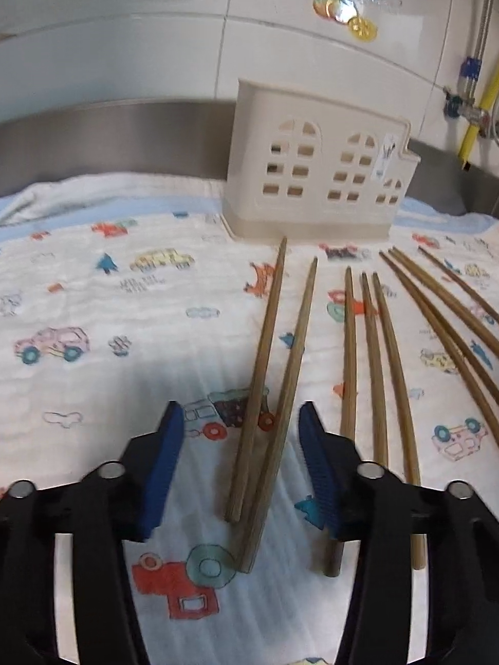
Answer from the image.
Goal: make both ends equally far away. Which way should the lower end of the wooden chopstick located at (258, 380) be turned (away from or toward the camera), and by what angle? turn it away from the camera by 44°
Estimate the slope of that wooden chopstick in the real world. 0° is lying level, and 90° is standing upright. 1°
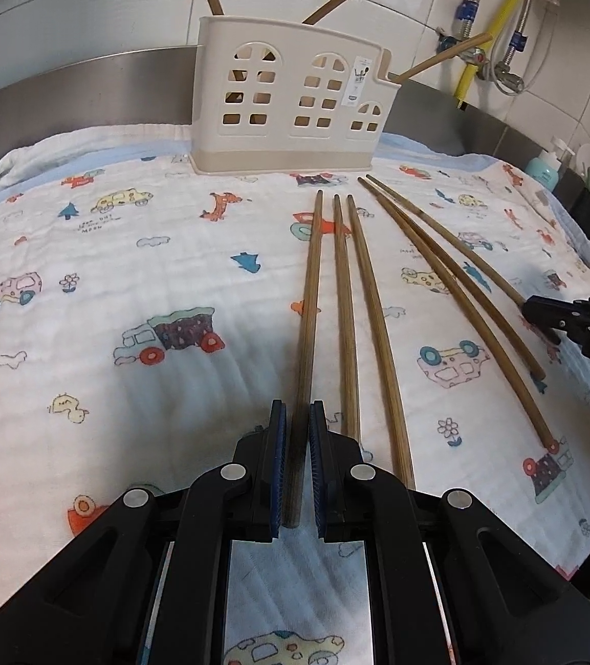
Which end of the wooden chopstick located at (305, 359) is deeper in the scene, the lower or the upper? upper
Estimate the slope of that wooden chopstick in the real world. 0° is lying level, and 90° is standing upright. 1°
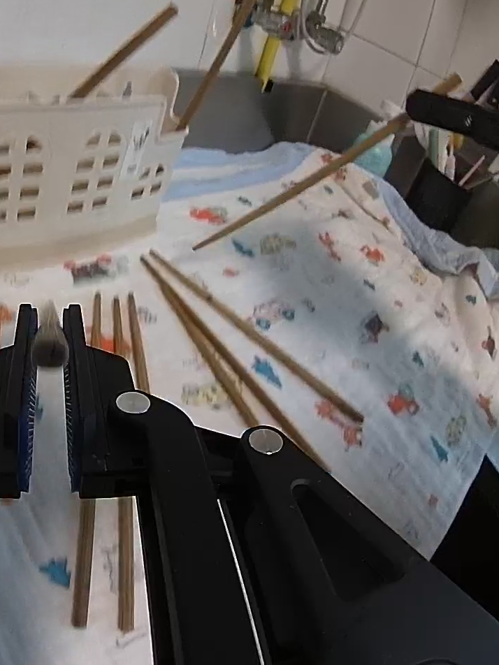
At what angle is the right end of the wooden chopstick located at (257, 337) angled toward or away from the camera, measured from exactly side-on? toward by 1°
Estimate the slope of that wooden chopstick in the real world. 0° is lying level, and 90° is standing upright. 1°
